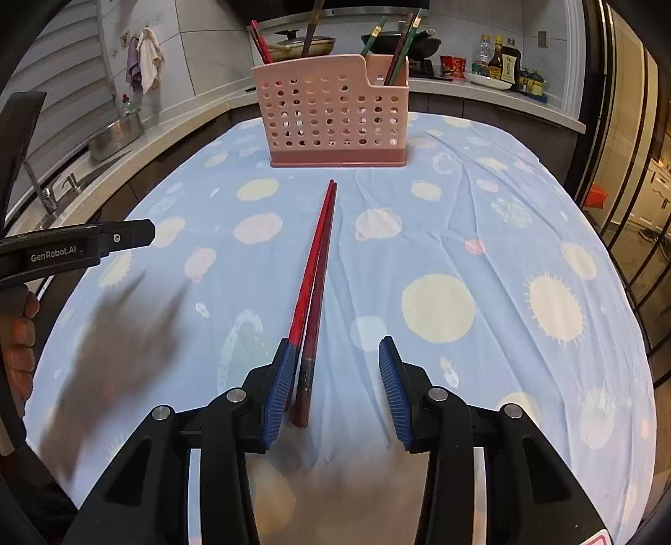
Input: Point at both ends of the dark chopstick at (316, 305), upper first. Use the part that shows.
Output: (335, 184) and (299, 427)
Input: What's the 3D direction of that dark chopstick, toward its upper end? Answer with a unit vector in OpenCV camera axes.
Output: [0.08, -0.74, 0.67]
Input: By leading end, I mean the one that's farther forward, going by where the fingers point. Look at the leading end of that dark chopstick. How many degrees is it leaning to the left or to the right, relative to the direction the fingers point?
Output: 5° right
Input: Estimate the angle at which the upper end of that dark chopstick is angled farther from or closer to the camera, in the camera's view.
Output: 44° farther
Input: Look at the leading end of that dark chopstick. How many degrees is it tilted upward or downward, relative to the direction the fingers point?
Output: 35° up
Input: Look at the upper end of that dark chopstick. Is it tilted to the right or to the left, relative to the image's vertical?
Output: right
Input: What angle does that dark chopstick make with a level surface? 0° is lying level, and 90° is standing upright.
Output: 1°
